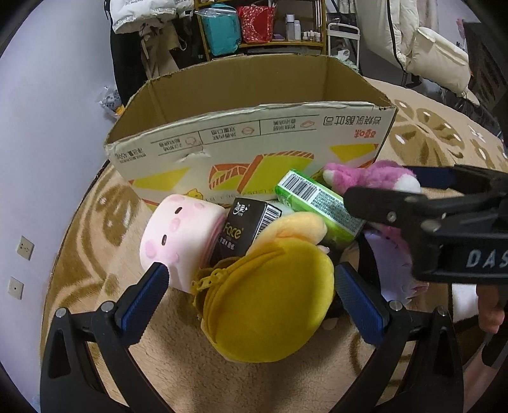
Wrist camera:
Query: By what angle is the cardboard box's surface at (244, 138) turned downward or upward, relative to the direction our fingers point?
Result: Down by 44 degrees
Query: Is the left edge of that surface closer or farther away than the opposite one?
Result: Closer
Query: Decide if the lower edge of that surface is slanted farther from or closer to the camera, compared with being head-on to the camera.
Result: Farther
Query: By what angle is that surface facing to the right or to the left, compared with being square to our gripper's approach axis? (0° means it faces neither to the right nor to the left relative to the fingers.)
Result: Right by 11 degrees
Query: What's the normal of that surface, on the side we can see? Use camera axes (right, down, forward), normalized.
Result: (0.15, 0.85, -0.50)
